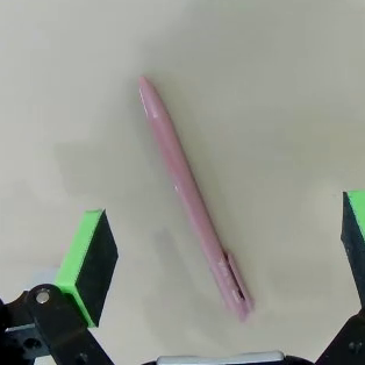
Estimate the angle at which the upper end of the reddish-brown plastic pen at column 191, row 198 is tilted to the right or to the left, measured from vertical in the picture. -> to the left by 23°
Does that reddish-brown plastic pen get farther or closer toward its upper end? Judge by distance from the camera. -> closer
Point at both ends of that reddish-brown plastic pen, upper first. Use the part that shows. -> column 142, row 76 and column 244, row 318
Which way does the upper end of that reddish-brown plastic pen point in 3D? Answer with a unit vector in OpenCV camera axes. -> [-0.35, -0.85, -0.39]
